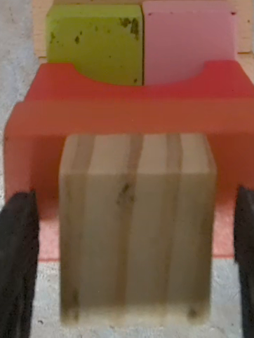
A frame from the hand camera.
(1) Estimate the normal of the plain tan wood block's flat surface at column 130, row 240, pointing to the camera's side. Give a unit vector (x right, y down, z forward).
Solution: (-0.01, 0.32, -0.95)
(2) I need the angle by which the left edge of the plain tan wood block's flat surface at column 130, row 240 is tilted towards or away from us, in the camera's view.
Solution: 0°.
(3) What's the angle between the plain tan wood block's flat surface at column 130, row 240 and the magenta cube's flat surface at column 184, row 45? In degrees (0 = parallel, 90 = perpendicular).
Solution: 10°.
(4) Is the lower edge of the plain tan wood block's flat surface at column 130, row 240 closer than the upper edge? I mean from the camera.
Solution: Nope.
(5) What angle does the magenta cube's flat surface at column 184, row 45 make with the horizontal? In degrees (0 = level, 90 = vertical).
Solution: 21°.
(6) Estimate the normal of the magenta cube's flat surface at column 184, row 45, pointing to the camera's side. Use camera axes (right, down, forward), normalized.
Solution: (0.04, 0.16, -0.99)
